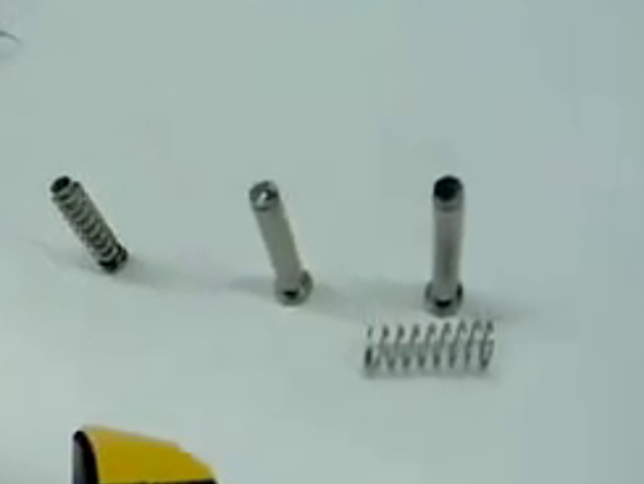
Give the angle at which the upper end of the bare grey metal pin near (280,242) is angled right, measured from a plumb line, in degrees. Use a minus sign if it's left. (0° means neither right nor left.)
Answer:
-1
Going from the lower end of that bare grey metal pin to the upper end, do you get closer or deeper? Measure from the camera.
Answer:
closer
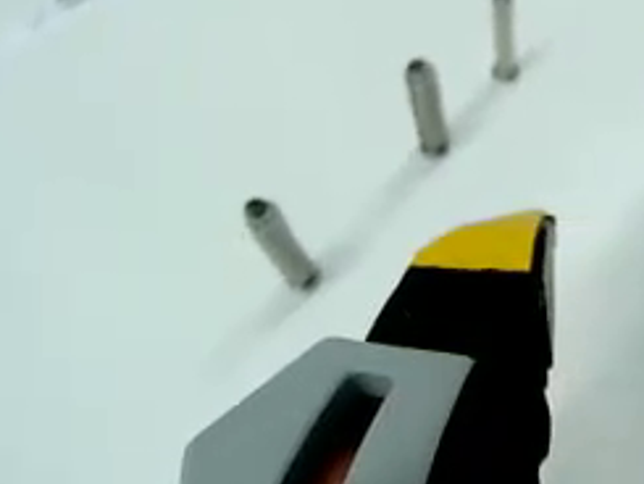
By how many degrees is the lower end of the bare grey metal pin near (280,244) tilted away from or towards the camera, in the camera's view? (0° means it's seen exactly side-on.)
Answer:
away from the camera by 53 degrees
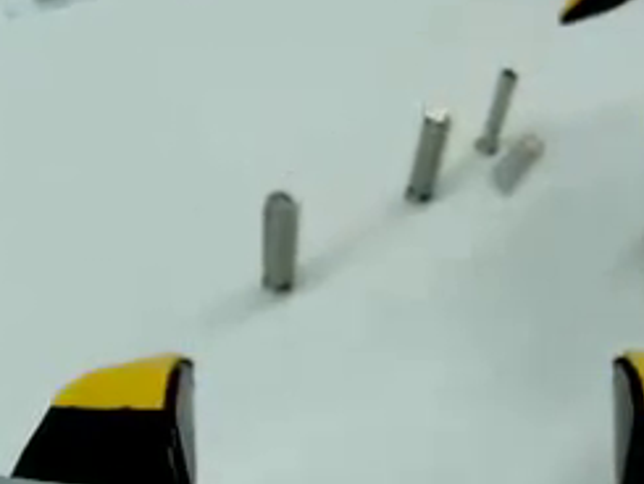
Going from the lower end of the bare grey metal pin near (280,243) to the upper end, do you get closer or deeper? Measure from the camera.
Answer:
closer
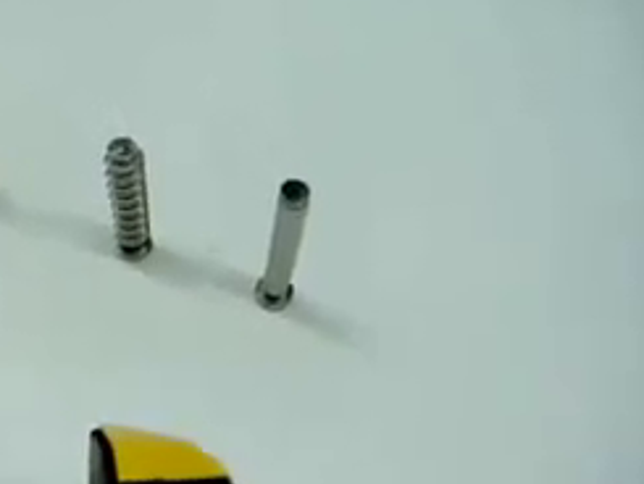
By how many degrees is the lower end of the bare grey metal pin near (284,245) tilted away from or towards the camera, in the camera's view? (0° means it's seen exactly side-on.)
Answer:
away from the camera by 51 degrees
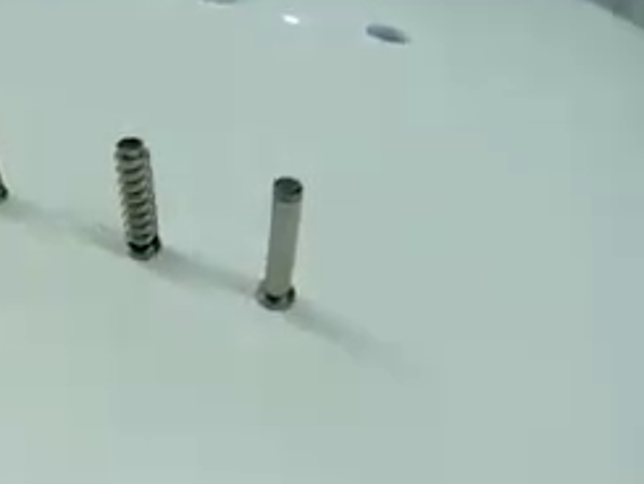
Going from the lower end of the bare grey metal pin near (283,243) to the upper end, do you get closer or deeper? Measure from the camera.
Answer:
closer
